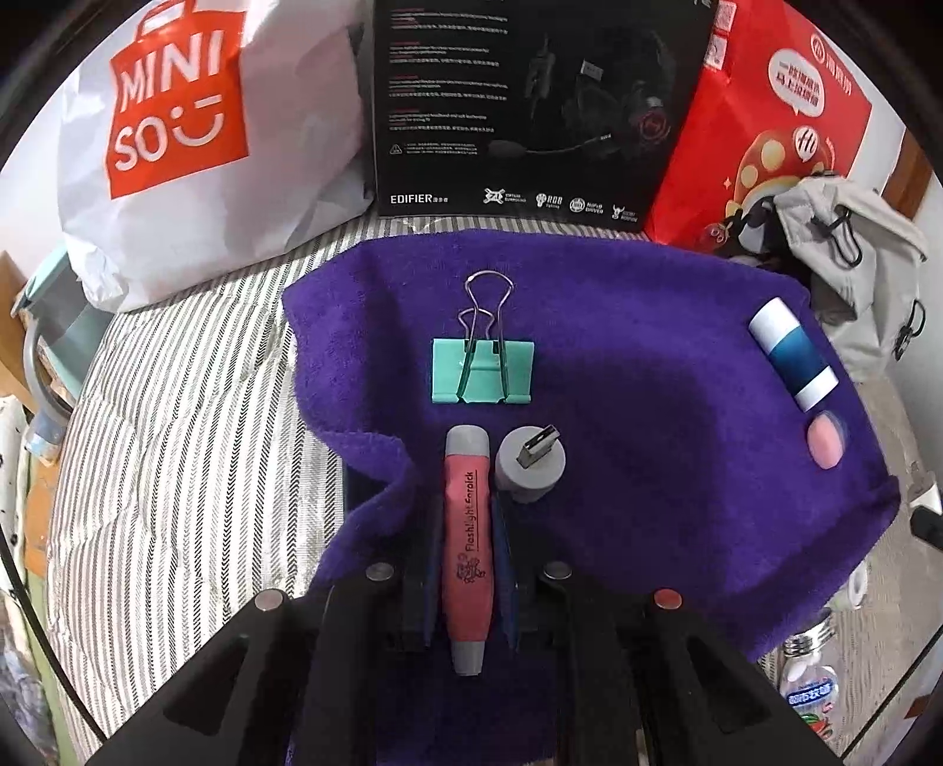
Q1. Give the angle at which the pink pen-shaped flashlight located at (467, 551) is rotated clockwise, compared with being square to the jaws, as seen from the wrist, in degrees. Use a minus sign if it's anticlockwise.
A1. 1

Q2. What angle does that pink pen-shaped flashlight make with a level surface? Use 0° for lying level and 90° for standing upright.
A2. 1 degree.

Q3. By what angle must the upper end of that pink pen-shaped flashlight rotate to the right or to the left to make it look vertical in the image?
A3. 0 degrees.

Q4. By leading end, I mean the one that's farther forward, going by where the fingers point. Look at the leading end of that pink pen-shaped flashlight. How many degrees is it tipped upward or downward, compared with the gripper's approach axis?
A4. Upward by 47 degrees.

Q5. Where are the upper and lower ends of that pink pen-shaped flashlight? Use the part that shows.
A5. (468, 425) and (466, 675)

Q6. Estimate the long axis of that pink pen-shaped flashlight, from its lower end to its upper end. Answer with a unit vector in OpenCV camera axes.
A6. (0.00, -0.85, 0.53)

